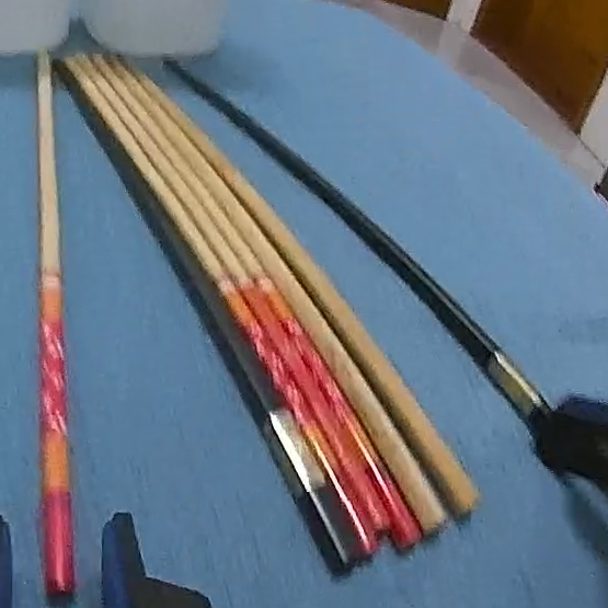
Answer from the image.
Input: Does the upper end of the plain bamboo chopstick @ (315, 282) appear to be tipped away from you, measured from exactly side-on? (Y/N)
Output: Y
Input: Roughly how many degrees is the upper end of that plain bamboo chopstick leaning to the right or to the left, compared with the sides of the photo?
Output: To the left by 37 degrees.
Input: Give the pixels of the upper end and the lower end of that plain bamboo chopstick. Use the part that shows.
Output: (136, 69) and (469, 512)
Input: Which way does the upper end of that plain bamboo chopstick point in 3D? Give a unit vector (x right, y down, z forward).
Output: [-0.51, -0.70, 0.50]
